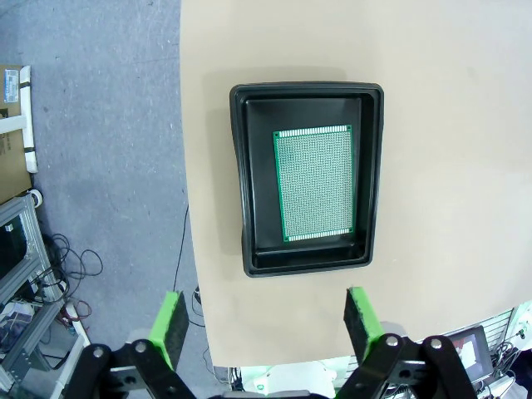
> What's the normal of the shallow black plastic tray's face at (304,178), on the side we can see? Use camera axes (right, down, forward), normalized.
(0.08, 0.34, -0.94)
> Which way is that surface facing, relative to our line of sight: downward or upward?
down
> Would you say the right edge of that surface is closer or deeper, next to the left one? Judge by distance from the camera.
deeper
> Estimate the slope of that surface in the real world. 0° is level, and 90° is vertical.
1 degree
